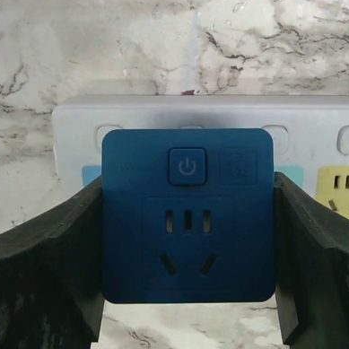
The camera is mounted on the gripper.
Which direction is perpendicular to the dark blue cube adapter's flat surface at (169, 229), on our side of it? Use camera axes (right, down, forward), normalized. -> (-0.04, 0.04, -1.00)
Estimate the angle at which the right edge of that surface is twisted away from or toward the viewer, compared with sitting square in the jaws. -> away by 4°
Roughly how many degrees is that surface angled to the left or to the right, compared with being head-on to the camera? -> left by 3°
